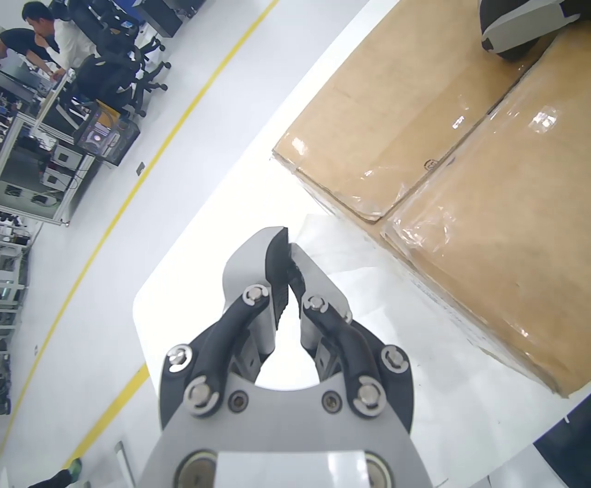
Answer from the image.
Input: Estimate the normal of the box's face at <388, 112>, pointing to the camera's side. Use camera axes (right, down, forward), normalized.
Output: [-0.39, -0.19, -0.90]
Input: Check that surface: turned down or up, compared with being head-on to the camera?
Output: Up.
